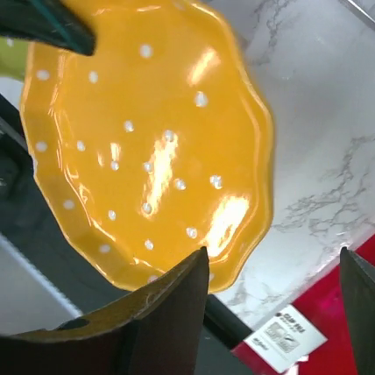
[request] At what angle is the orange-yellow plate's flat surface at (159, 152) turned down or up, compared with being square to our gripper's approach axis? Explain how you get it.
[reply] Normal (right, down, forward): [-0.63, 0.22, -0.75]
Fingers: [0.17, -0.72, 0.68]
Result: 32 deg up
